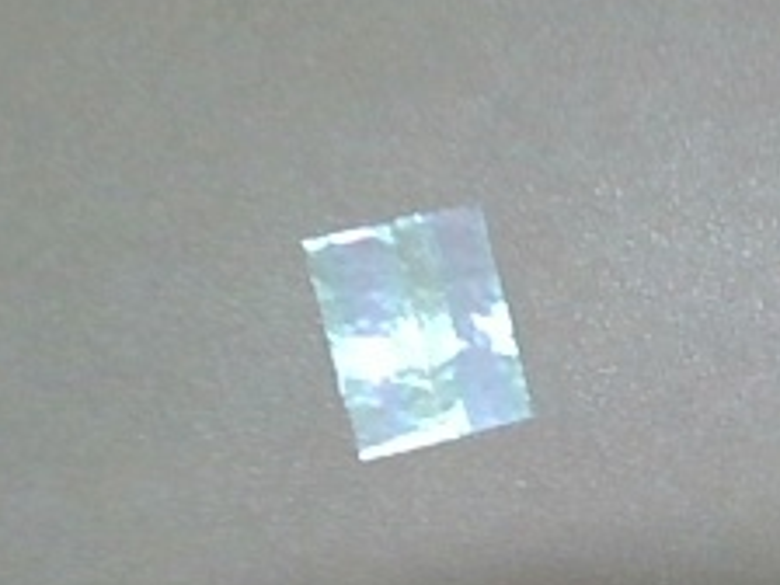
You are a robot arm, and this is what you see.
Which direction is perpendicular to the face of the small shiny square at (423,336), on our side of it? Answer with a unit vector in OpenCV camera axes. [-0.18, -0.13, -0.98]
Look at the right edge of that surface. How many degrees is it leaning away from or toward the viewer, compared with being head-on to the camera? 9 deg toward the viewer
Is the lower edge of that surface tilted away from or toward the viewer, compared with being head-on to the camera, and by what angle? 6 deg toward the viewer
